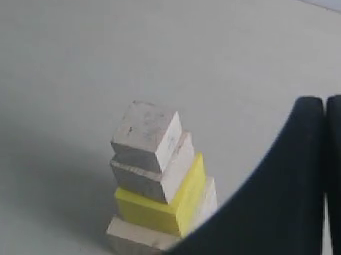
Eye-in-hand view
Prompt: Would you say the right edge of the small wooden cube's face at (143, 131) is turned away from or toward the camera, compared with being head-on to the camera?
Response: Toward.

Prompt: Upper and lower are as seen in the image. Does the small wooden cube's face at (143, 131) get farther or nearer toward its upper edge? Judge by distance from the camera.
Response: Farther.

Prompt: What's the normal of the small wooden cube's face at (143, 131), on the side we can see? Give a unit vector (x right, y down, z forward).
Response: x=-0.16, y=-0.48, z=-0.86

